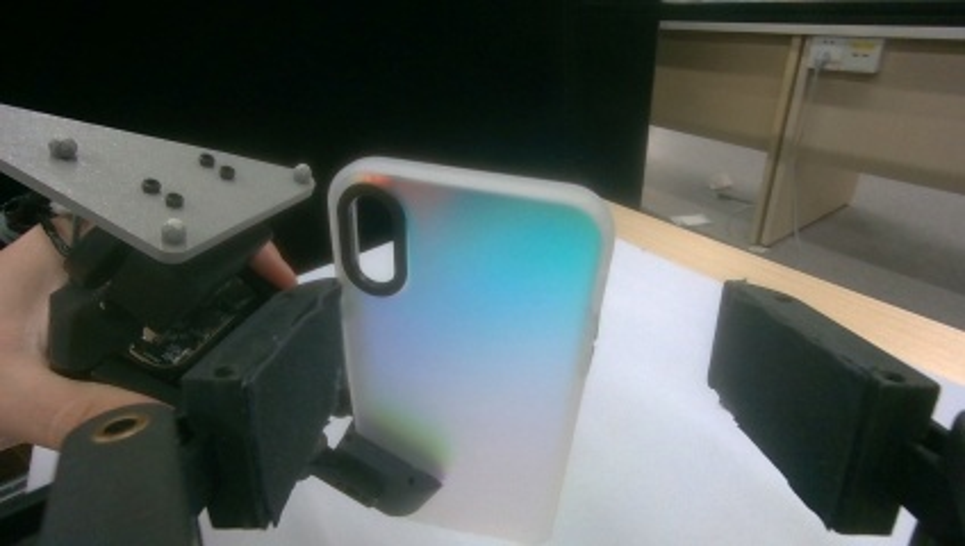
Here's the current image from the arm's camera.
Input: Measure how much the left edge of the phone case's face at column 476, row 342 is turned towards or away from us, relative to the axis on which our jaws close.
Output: Away from us by 11°.
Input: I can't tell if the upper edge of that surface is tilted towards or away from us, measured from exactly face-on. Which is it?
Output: Towards us.
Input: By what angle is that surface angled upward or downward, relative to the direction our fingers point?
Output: Downward by 11°.
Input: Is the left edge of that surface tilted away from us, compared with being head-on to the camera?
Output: Yes.
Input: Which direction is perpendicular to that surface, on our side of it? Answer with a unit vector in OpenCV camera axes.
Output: [-0.18, 0.48, -0.86]
